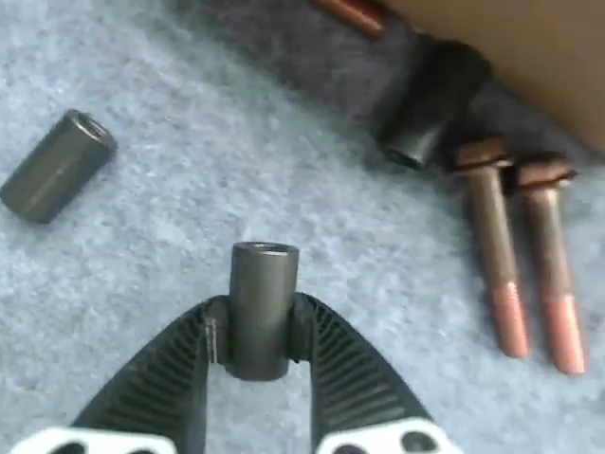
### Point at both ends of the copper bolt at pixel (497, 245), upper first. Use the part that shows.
(479, 140) and (515, 356)

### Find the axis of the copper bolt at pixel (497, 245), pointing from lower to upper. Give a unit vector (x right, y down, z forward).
(-0.24, -0.95, -0.20)

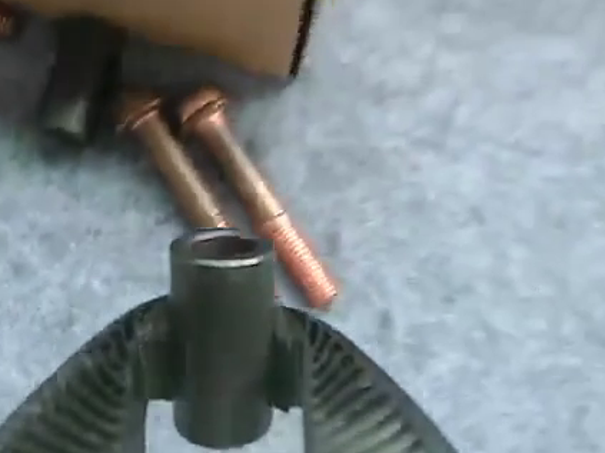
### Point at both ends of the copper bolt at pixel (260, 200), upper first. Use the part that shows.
(190, 97) and (329, 304)

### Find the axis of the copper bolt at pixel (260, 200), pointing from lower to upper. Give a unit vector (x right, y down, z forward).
(-0.56, -0.83, -0.04)

